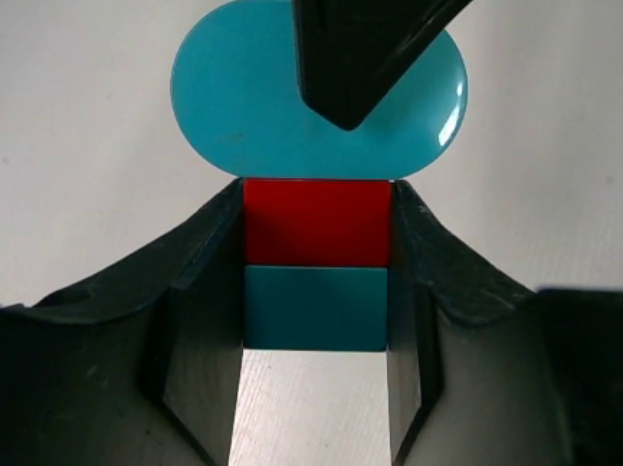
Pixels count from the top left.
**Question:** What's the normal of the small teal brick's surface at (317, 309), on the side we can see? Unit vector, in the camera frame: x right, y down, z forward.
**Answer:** x=-0.08, y=0.30, z=-0.95

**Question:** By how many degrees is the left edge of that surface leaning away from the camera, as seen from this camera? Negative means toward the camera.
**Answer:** 4

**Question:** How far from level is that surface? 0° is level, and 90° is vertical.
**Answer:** 27°

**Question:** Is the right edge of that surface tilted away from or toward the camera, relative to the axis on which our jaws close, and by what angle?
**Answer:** 2° toward

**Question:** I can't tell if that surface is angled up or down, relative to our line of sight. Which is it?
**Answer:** down

